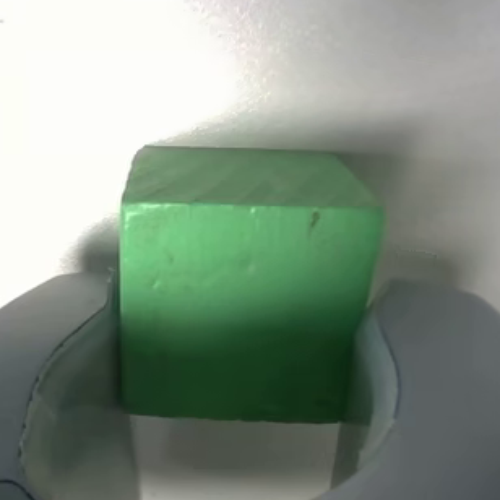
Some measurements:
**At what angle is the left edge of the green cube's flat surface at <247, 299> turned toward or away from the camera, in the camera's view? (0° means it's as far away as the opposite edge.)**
4° toward

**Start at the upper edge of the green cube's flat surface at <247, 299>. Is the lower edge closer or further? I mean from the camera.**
further

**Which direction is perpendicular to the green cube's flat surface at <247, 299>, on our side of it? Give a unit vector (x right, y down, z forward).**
(0.06, 0.29, -0.96)

